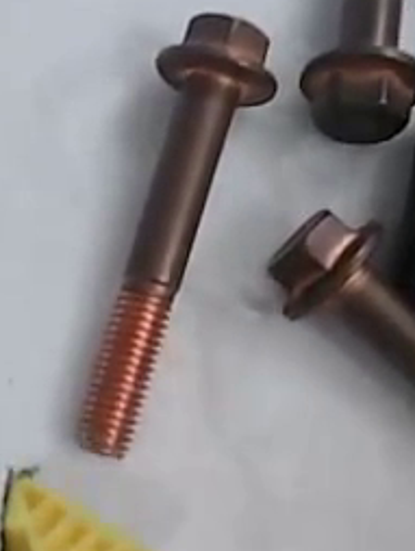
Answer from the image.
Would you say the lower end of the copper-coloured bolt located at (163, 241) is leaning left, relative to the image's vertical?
Yes.
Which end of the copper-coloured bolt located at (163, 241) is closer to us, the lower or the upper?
Lower.
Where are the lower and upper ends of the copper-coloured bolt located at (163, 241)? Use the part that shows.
(97, 454) and (232, 16)
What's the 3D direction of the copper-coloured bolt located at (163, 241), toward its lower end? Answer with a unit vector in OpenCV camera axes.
(-0.27, 0.94, -0.20)
